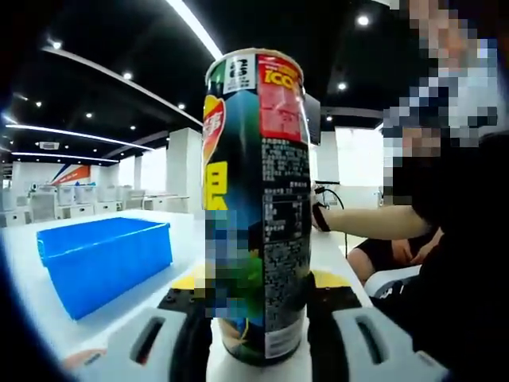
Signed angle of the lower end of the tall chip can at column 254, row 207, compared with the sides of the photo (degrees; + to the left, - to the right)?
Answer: -2
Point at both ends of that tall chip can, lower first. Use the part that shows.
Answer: column 261, row 365 and column 251, row 48
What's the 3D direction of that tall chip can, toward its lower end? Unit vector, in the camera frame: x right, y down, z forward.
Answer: [0.03, 1.00, 0.00]
